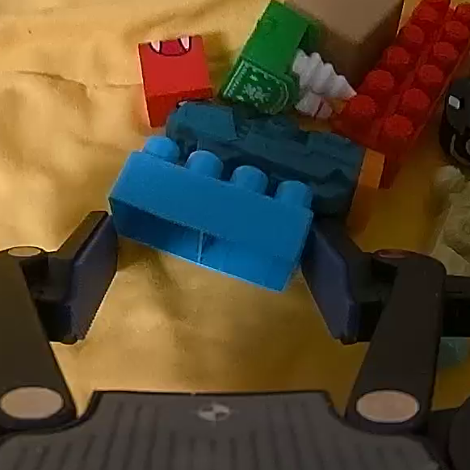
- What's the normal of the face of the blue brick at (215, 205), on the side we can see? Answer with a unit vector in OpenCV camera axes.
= (-0.01, -0.26, -0.97)
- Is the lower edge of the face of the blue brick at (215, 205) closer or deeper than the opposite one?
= Closer
